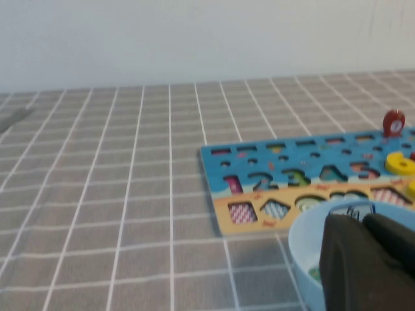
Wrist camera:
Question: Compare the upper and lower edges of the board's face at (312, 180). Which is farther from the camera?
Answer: upper

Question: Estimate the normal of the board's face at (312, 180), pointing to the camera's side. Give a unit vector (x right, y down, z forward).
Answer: x=-0.05, y=-0.88, z=-0.48

